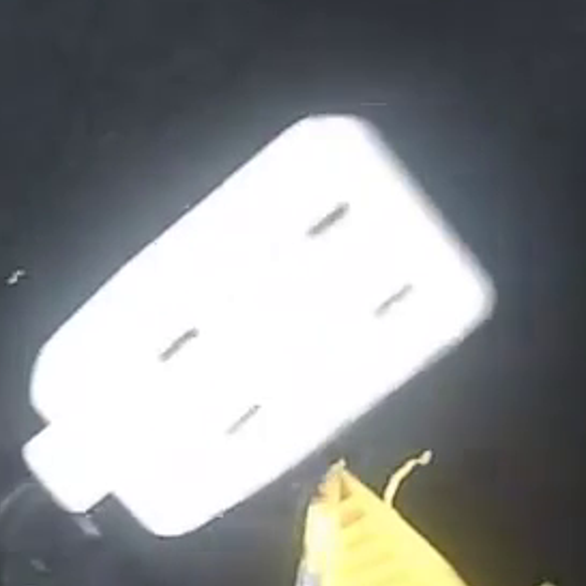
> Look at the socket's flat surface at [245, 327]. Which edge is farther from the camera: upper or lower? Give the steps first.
Normal (right, down, forward): (0.15, 0.12, -0.98)
Result: the lower edge
